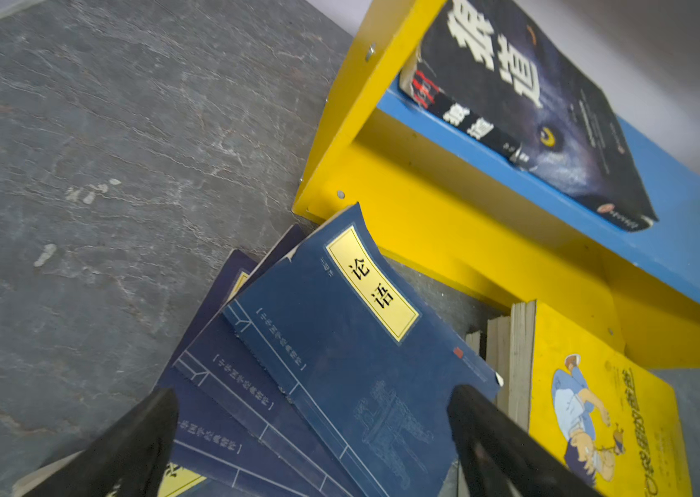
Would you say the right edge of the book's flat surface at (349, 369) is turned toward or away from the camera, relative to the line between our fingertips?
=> away
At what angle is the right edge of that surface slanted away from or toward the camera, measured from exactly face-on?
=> away by 28 degrees
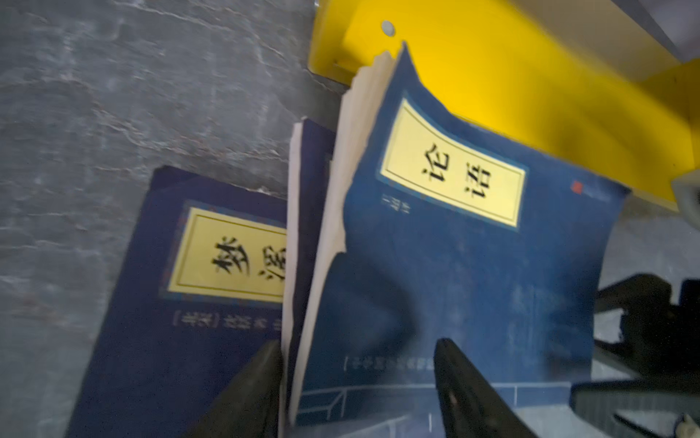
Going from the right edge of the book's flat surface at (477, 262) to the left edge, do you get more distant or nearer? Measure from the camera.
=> nearer
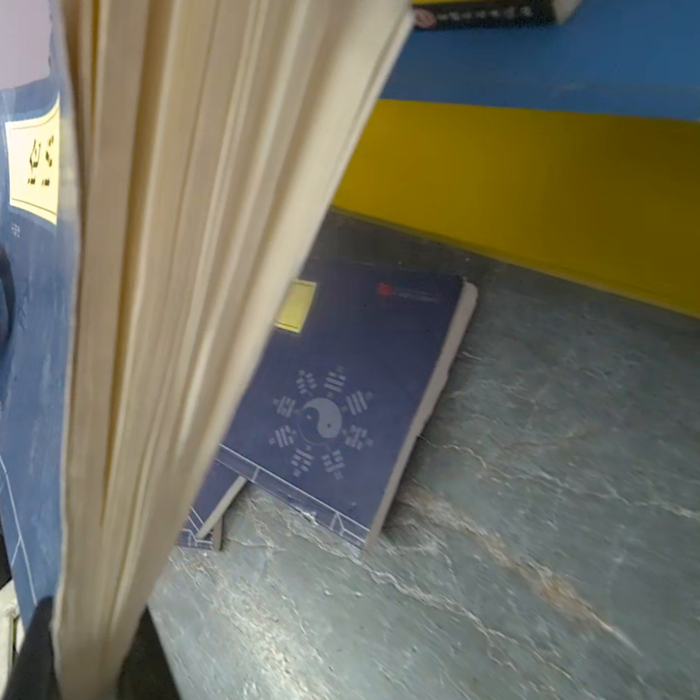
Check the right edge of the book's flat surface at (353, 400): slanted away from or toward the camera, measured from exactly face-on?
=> toward
